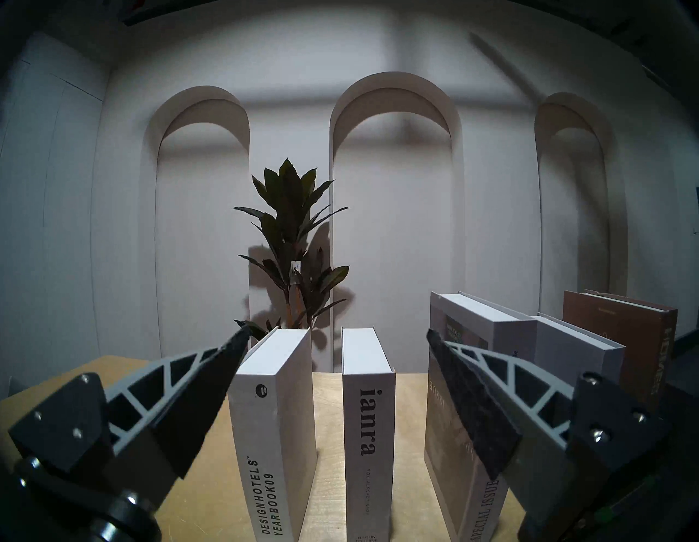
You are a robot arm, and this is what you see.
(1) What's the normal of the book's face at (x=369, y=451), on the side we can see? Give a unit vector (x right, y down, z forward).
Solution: (0.05, 0.05, -1.00)
